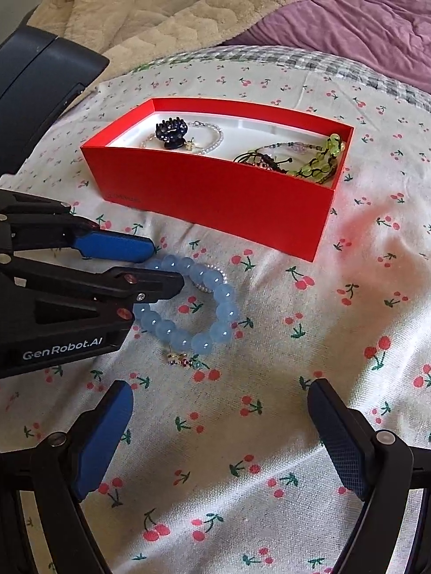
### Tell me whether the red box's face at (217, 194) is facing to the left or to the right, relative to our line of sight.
Left.

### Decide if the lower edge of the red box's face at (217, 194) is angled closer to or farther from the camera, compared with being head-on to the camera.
Farther.

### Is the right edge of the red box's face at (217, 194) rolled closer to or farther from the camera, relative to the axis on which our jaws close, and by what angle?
27 degrees closer.

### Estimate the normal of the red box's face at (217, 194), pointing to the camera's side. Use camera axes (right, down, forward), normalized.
x=-0.46, y=0.77, z=-0.45

